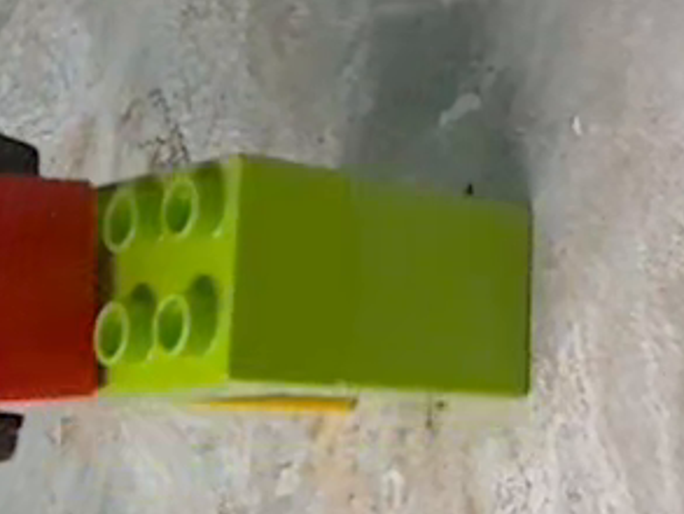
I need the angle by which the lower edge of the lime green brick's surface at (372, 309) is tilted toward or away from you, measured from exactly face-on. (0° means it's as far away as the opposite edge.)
toward by 3 degrees
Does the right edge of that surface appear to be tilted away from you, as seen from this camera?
yes
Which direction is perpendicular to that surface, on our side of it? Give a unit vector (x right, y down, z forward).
x=0.53, y=-0.07, z=-0.84
